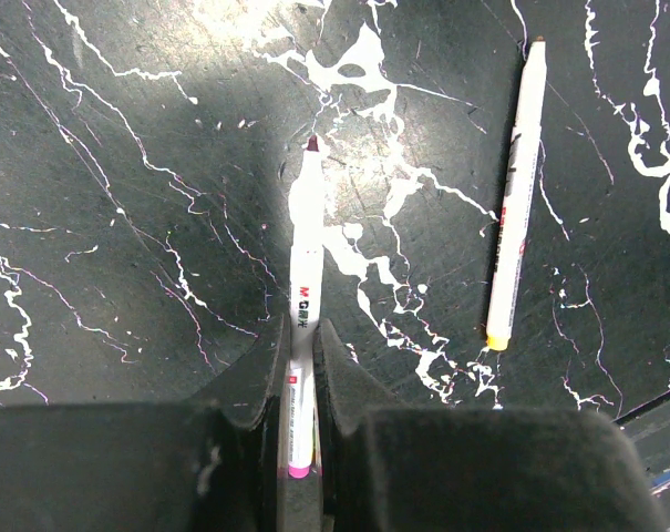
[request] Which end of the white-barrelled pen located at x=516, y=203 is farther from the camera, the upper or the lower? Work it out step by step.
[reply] Ends: upper x=539, y=38; lower x=496, y=350
Axis, lower to upper (right, down, forward): x=-0.01, y=-0.93, z=-0.36
Result: The lower end
